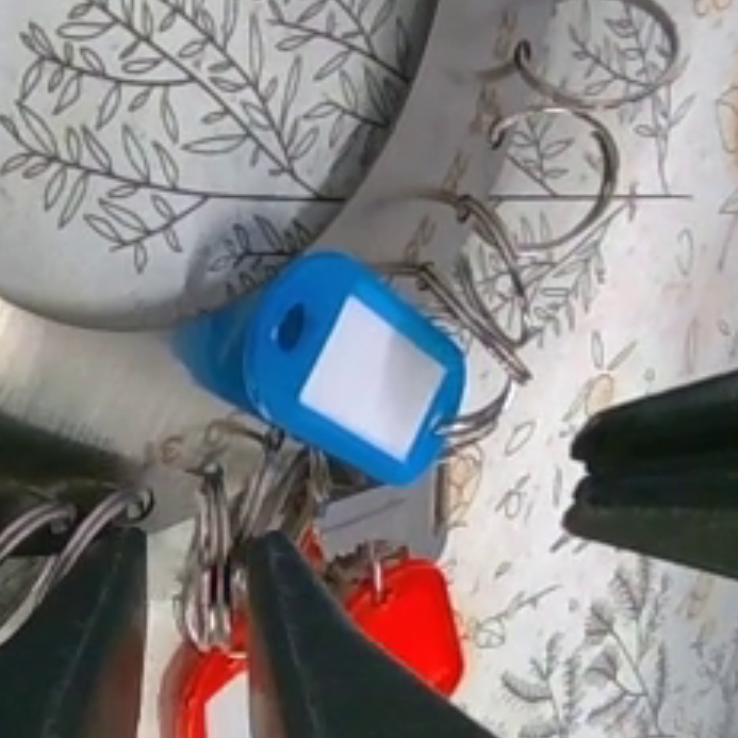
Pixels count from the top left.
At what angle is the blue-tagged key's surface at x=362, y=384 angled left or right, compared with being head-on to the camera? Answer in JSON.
{"direction": "right", "degrees": 52}
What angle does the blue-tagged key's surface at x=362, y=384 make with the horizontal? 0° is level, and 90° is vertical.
2°
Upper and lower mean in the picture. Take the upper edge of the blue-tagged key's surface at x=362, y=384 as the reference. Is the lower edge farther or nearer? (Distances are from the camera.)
farther
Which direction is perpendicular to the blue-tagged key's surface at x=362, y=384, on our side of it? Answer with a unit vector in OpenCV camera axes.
x=0.76, y=0.28, z=-0.59
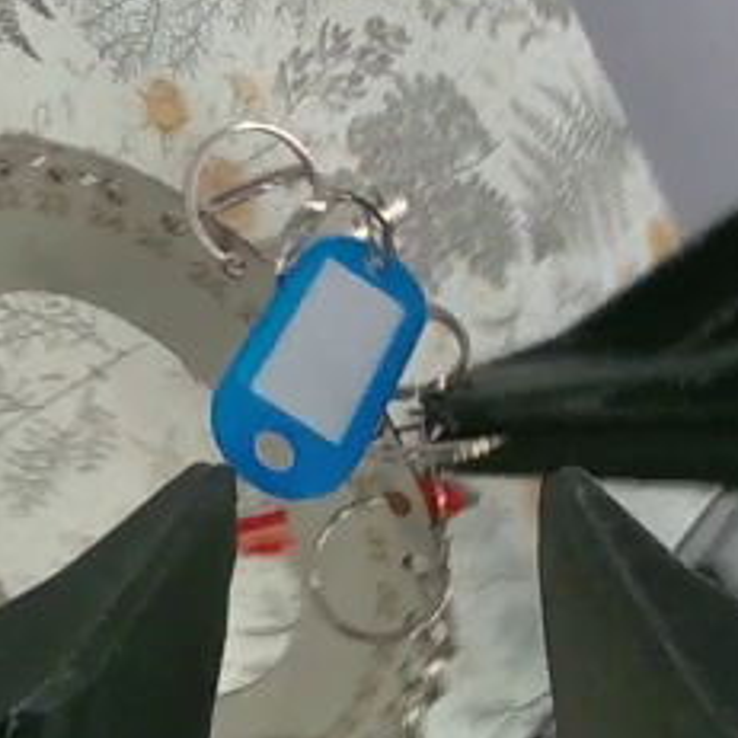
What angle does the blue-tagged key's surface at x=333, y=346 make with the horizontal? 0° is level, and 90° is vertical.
18°
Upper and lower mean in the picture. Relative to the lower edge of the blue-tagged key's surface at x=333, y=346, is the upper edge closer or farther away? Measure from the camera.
farther away
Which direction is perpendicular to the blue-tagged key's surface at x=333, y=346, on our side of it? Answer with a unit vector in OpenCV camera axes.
x=0.48, y=-0.47, z=-0.74
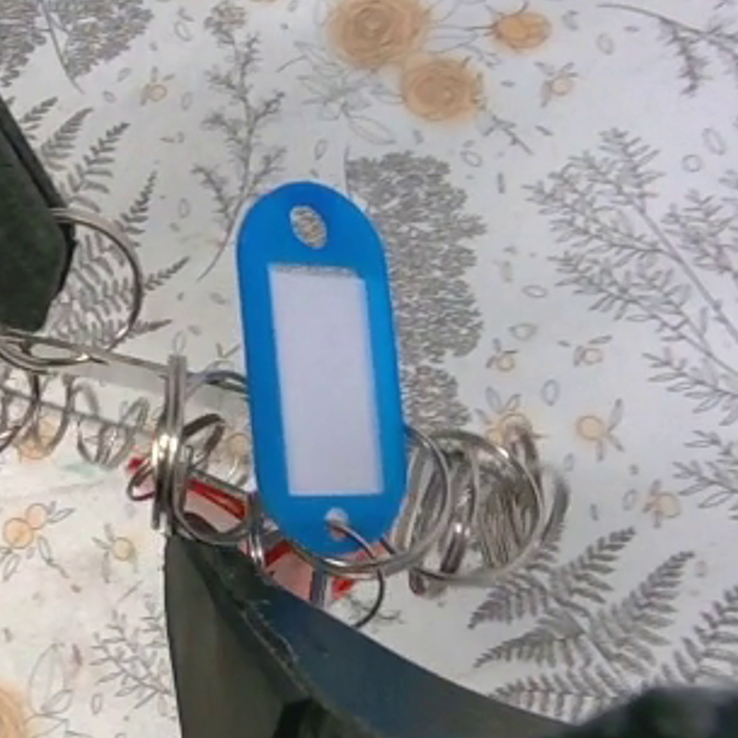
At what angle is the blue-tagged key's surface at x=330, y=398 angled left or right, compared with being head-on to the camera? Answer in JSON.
{"direction": "right", "degrees": 18}
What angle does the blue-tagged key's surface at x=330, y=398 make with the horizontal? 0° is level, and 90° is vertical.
19°
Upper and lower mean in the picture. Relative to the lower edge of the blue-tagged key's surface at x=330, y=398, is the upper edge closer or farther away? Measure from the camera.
farther away
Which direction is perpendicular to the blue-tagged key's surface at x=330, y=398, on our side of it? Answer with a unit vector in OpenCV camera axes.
x=0.34, y=-0.20, z=-0.92
